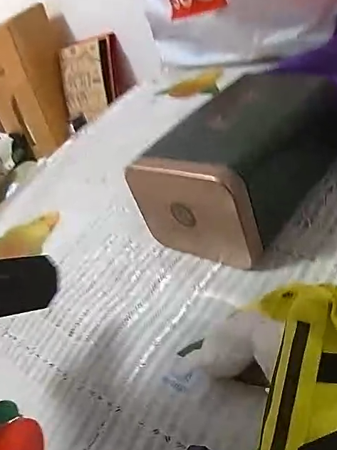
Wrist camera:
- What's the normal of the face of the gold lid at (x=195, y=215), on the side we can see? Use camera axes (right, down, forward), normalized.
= (-0.61, 0.63, -0.49)
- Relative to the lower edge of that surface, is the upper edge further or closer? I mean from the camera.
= closer
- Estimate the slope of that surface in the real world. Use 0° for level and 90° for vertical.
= 88°
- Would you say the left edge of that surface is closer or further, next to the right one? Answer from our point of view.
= further
